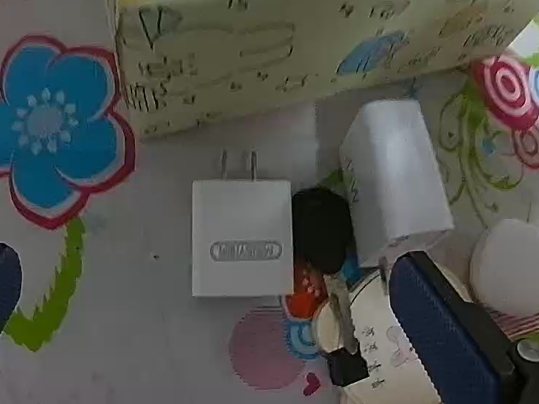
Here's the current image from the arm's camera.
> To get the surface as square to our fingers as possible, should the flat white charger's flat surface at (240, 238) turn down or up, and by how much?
turn it down by 37 deg
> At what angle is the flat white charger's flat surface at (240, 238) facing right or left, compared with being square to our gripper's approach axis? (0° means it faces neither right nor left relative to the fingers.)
right by 1 deg
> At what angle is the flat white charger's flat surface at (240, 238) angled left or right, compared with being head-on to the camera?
right by 6 deg
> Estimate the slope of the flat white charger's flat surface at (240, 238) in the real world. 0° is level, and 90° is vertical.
2 deg
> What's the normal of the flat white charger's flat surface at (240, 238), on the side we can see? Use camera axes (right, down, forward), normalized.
(0.16, -0.20, -0.97)
